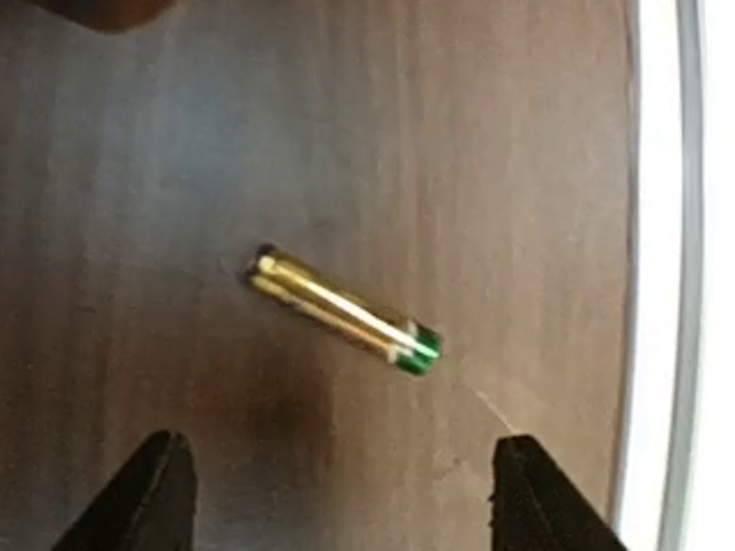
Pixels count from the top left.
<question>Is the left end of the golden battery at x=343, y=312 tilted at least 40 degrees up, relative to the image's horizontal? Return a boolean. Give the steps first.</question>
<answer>Ends: left x=251, y=262; right x=436, y=359
Result: false</answer>
